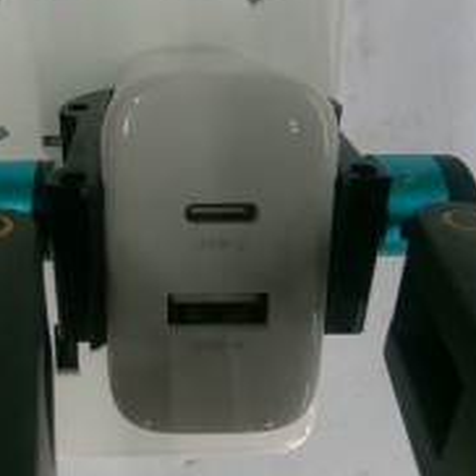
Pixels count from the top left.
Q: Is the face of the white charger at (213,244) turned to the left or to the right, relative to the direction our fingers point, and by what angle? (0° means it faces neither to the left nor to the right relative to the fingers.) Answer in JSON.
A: {"direction": "left", "degrees": 1}
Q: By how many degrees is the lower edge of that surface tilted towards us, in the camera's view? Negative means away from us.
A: -21
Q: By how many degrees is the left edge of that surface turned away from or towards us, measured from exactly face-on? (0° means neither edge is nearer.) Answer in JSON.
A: {"direction": "towards", "degrees": 6}
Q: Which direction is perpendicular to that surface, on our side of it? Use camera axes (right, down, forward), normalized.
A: [0.13, 0.35, -0.93]
